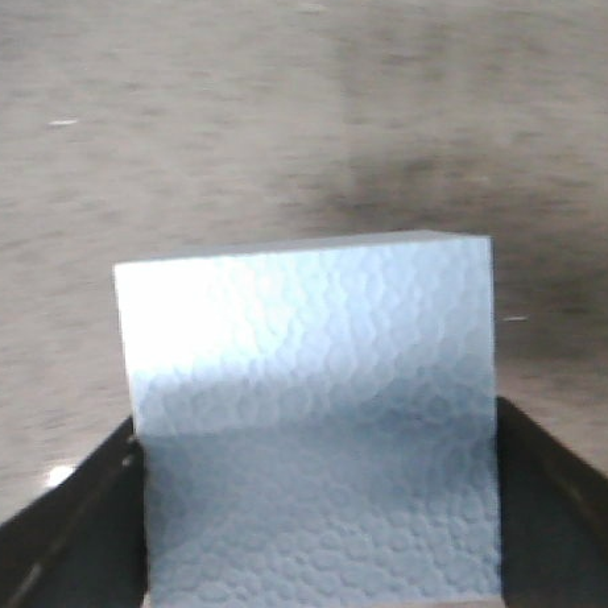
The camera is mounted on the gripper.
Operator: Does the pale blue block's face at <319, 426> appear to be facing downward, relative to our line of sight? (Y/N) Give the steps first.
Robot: Normal (right, down, forward): (0.00, 0.11, -0.99)
Result: Y
